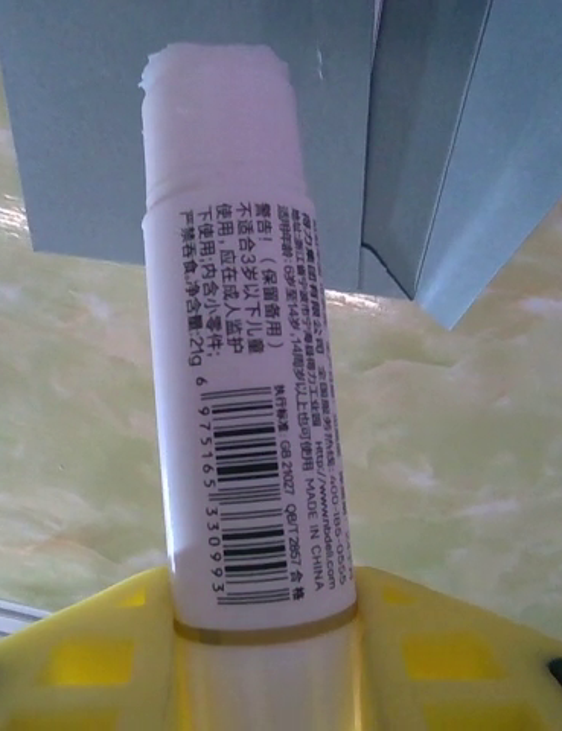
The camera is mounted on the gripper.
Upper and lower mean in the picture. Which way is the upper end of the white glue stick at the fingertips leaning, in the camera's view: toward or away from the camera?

away from the camera

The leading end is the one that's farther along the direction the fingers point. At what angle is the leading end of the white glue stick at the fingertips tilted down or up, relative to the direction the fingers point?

61 deg up

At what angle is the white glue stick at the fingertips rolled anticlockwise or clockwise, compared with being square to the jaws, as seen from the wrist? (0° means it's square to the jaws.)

3 deg anticlockwise

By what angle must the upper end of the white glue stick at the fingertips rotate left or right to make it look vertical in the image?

turn it 4 deg right

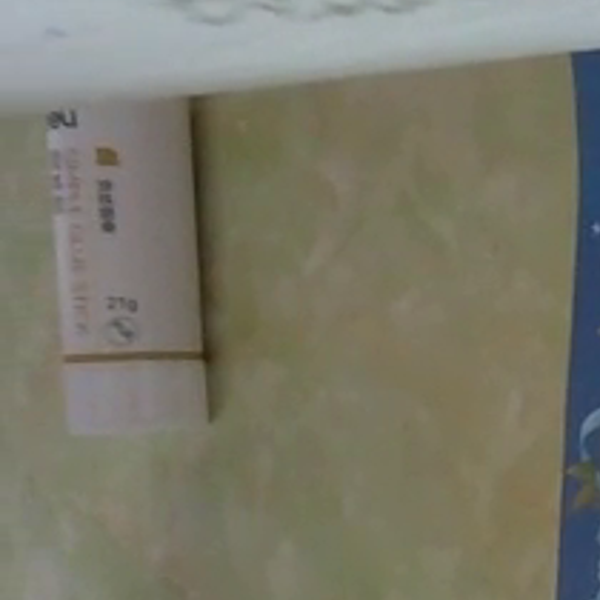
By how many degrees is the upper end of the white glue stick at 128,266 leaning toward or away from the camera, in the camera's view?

5 deg away from the camera

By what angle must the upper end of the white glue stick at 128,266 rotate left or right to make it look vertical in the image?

turn it 4 deg right

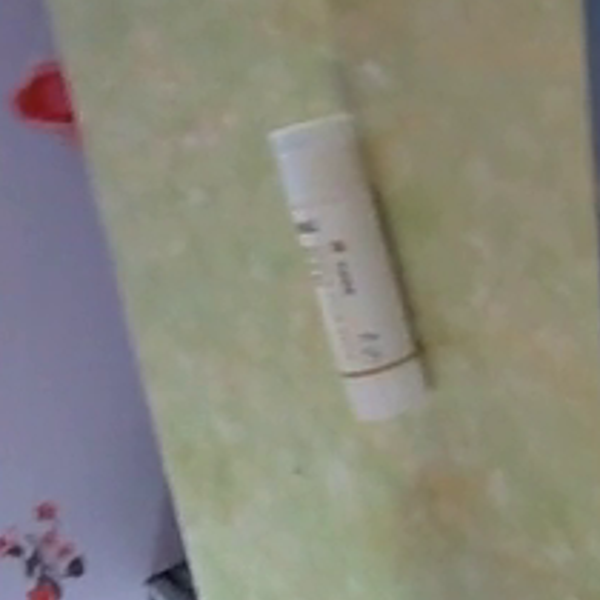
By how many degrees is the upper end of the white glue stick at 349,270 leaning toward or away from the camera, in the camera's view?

6 deg toward the camera

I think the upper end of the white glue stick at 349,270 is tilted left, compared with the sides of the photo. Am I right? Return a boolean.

true

